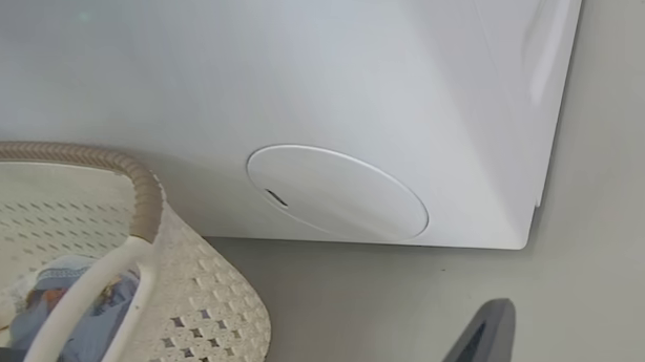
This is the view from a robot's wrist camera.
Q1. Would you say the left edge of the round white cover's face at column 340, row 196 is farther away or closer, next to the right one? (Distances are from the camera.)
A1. Farther away.

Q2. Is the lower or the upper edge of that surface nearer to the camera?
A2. Upper.

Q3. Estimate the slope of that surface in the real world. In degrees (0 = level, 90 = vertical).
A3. 89 degrees.

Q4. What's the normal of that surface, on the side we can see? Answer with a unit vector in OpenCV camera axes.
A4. x=-0.35, y=0.82, z=-0.46

